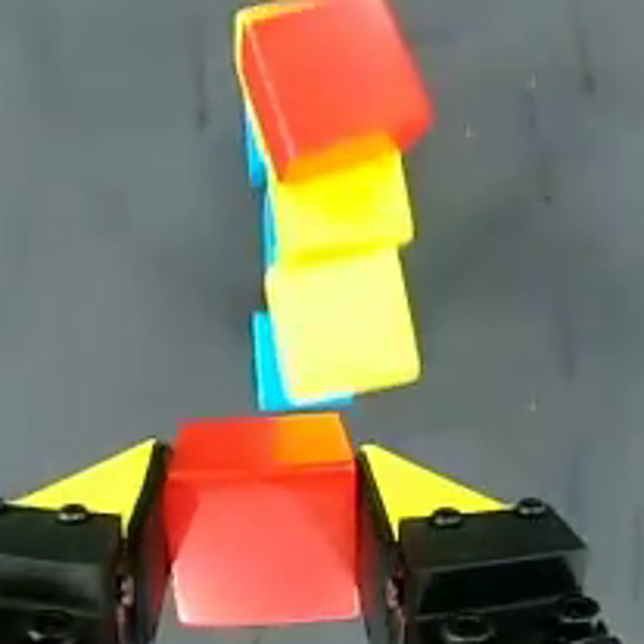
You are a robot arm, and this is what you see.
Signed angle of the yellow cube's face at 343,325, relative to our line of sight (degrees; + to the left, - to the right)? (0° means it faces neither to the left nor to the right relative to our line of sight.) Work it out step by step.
Normal (right, down, forward): x=0.12, y=-0.01, z=-0.99
Result: -9
